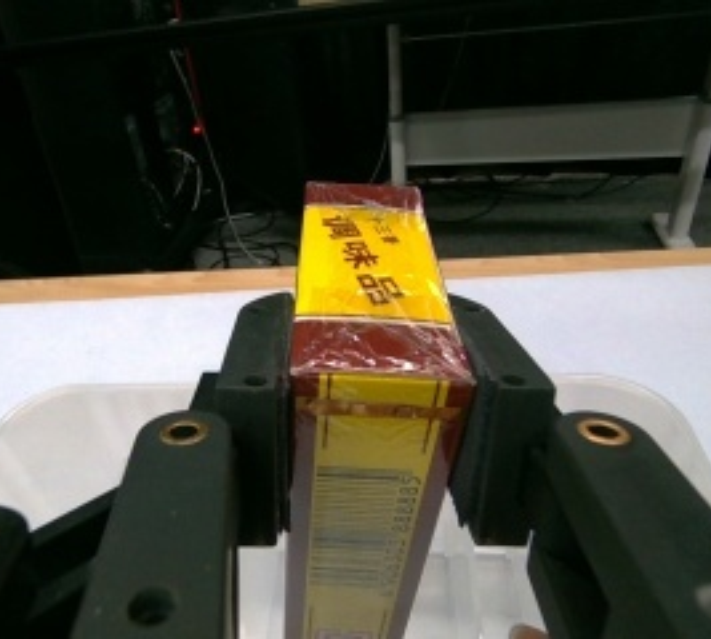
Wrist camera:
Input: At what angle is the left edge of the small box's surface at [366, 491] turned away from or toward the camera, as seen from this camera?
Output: 4 deg toward.
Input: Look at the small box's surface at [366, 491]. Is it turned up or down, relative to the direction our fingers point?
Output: Down.
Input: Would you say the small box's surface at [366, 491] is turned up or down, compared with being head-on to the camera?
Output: Down.
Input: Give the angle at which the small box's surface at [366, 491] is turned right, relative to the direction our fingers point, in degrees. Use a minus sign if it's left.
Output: -2
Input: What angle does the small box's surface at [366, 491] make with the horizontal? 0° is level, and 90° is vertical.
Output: 88 deg.
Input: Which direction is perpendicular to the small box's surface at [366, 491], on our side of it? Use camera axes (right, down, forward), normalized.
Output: x=0.04, y=0.56, z=-0.83
